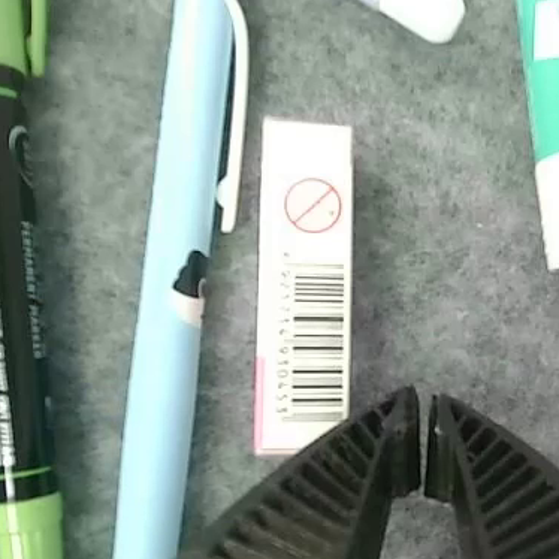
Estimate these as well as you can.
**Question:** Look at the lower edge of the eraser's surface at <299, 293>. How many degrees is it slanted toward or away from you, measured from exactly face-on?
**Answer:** toward by 4°

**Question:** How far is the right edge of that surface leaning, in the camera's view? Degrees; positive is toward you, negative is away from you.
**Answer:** 4

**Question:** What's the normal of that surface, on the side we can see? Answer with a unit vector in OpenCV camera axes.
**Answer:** [-0.09, -0.09, -0.99]

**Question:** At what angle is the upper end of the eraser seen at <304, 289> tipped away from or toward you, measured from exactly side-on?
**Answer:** away by 4°

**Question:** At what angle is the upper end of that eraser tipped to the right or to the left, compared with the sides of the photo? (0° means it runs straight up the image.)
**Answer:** right by 2°

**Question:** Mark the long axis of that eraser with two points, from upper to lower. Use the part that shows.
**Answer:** <311, 122> and <297, 454>

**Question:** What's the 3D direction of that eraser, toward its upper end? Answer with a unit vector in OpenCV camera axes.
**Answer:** [0.05, -1.00, 0.08]

